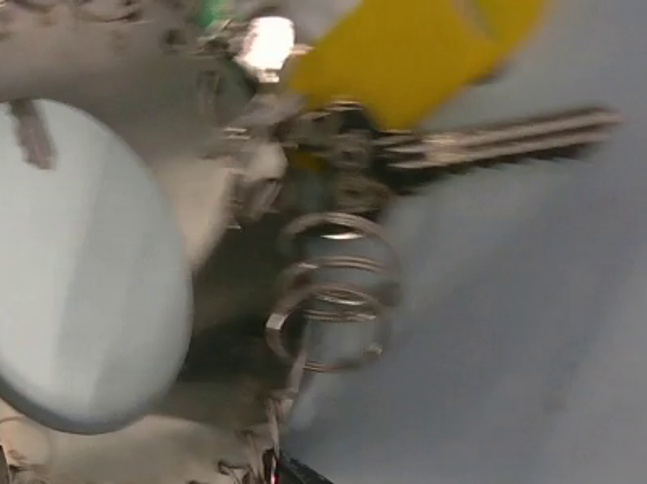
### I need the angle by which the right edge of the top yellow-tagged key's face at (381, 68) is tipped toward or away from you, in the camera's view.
9° toward

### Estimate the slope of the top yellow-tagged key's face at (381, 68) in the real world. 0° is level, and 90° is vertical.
5°

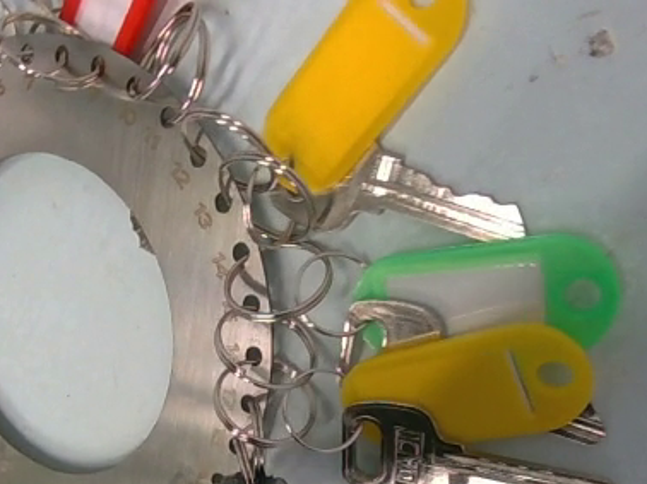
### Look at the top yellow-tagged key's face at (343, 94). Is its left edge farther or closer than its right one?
farther

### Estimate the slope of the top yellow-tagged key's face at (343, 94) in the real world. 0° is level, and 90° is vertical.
3°

